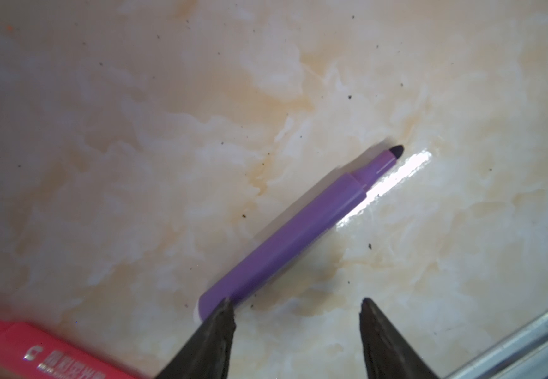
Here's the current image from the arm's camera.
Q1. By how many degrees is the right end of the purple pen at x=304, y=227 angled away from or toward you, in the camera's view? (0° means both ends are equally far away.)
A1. 9 degrees toward

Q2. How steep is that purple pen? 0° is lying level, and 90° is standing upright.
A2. 1 degree

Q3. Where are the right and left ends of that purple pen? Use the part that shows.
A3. x=402, y=145 and x=199, y=317

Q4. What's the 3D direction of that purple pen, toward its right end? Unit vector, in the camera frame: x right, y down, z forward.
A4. x=0.77, y=-0.63, z=-0.13

